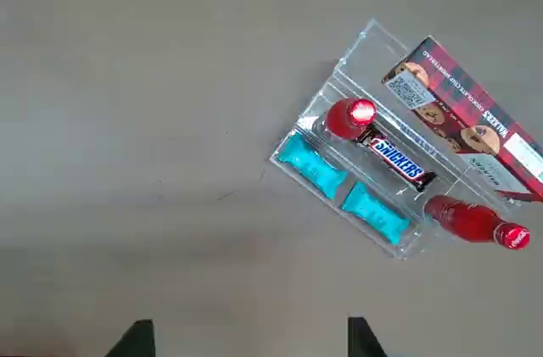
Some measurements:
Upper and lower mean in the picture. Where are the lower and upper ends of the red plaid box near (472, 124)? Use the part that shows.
(542, 200) and (408, 54)

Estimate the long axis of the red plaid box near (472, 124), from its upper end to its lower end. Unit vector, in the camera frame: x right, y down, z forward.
[0.72, 0.69, 0.04]

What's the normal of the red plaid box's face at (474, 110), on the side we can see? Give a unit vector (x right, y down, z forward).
[-0.02, 0.04, -1.00]

